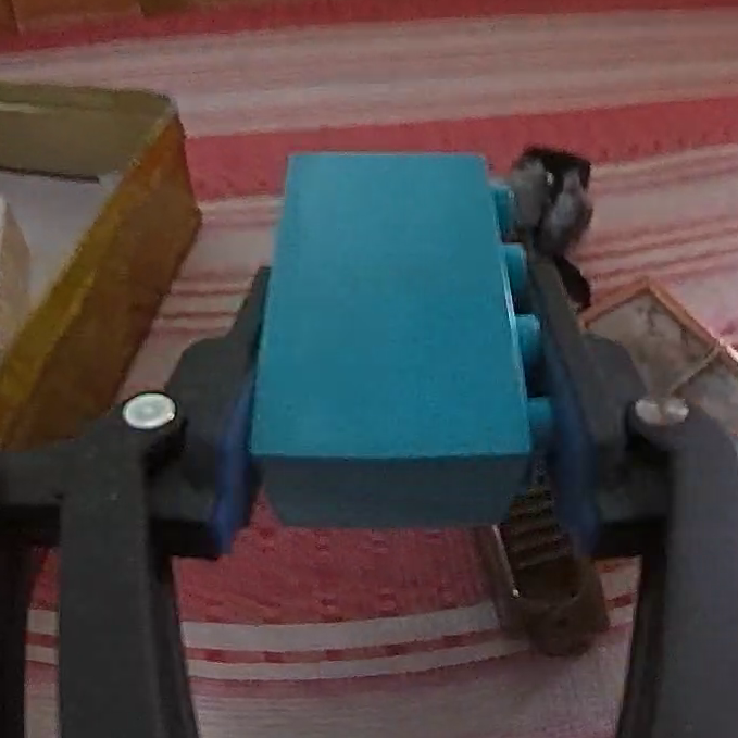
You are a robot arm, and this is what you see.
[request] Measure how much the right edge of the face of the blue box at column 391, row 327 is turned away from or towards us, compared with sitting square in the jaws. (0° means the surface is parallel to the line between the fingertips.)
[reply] 2 degrees away from us
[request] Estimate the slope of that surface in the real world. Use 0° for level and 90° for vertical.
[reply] 8 degrees
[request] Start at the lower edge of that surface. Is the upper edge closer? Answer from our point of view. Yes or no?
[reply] No
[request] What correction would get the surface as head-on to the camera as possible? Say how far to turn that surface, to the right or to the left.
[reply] Turn it 2 degrees to the left
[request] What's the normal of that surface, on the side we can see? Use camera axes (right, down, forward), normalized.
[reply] [0.01, -0.50, -0.87]
